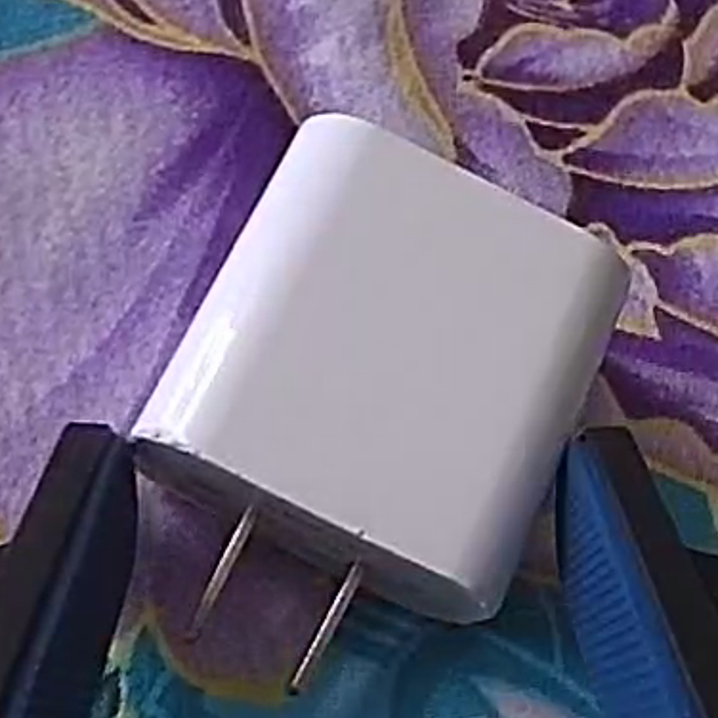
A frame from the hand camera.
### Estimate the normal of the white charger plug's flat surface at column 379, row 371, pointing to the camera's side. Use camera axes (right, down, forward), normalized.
(0.15, -0.34, -0.93)

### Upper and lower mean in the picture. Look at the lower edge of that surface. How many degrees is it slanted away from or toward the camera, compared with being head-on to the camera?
Toward by 20°

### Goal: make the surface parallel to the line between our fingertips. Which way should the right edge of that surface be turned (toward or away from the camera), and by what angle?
Turn it toward the camera by 6°

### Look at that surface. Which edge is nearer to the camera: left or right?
Left

